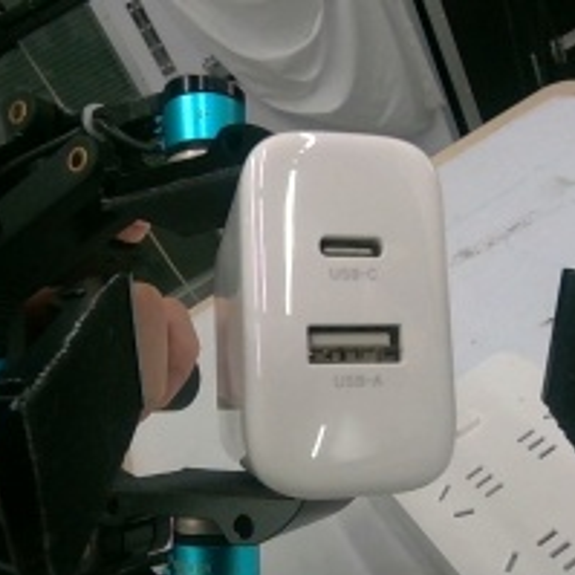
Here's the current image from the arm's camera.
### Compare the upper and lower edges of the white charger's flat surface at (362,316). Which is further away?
the upper edge

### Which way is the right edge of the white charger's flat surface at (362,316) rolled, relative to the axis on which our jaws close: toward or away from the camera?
away from the camera

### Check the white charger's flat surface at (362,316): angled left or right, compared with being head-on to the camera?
right

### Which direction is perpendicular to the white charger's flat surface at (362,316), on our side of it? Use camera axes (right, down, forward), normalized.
[0.15, -0.24, -0.96]

